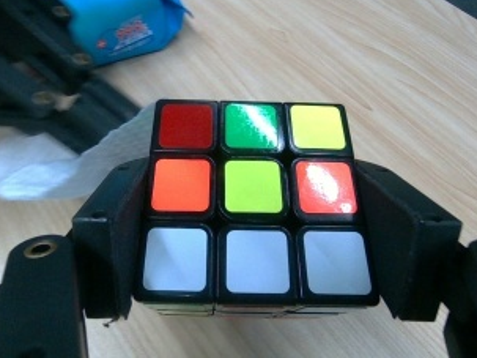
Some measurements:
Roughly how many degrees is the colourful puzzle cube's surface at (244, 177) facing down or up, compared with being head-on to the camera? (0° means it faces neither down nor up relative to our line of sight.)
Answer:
26 deg up
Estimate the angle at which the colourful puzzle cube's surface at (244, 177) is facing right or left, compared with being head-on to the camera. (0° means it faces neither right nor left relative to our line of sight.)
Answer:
7 deg right
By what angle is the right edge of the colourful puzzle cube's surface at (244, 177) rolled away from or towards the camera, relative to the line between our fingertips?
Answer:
2 deg away from the camera
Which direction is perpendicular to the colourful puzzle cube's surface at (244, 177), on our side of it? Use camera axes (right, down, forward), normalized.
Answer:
x=0.10, y=-0.43, z=-0.90
